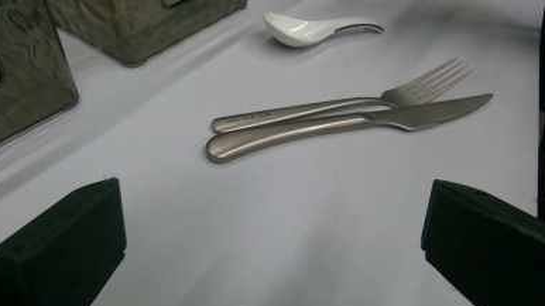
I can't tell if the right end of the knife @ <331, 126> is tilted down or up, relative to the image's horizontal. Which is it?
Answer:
up
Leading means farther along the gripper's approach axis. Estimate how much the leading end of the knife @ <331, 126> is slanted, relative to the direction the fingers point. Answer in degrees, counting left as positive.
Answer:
-73
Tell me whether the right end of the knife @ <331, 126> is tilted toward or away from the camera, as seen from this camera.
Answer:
away from the camera
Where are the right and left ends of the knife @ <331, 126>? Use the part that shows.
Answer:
<492, 103> and <205, 144>
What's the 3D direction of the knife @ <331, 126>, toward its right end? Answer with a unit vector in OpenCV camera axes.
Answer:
x=0.93, y=-0.15, z=0.35
